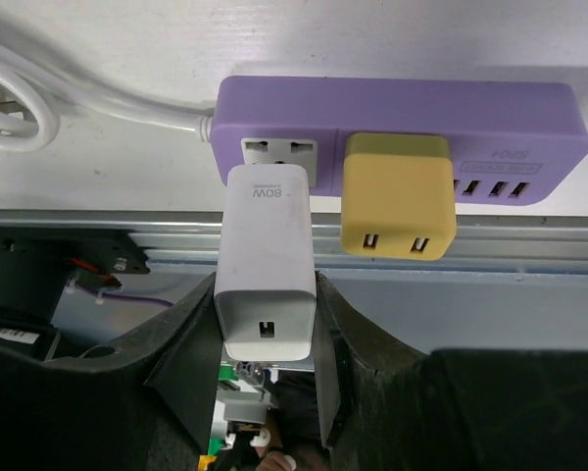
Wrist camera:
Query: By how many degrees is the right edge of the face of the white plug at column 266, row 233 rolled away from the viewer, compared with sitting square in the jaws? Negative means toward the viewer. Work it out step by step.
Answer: Normal (right, down, forward): x=0.03, y=-0.57, z=-0.82
Line between the fingertips: x=1.00, y=0.00, z=0.02
Result: 1
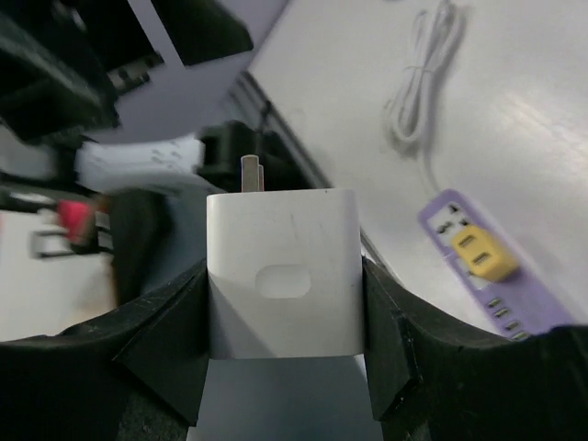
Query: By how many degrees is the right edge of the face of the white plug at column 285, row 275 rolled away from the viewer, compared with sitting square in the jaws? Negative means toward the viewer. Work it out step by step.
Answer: Normal (right, down, forward): x=-0.08, y=-0.15, z=-0.98
Line between the fingertips: x=1.00, y=0.00, z=-0.03
Result: -3
